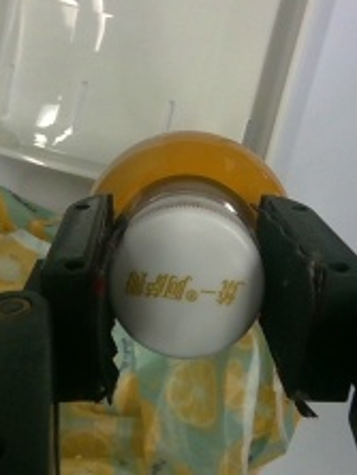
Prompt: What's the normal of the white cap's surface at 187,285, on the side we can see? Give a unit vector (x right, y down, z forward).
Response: x=0.02, y=0.23, z=-0.97

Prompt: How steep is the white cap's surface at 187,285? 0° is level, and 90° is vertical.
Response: 5°

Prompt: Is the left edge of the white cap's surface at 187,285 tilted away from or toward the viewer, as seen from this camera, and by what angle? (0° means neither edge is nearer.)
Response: toward the viewer by 2°

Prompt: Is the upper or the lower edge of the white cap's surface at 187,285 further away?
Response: the lower edge

